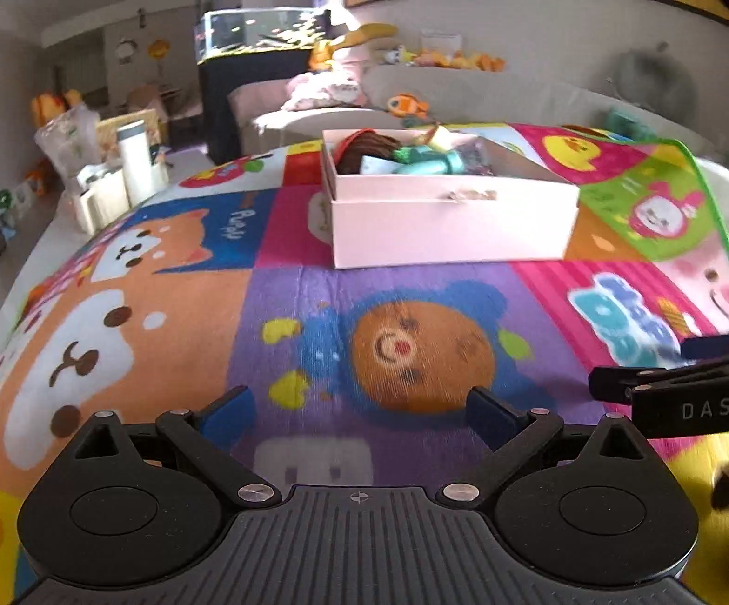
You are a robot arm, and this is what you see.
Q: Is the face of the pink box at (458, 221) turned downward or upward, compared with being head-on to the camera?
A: downward
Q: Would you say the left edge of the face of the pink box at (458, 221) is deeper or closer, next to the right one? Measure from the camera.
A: closer
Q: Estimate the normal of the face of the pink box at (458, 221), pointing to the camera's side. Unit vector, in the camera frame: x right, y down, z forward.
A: (0.15, 0.60, -0.79)
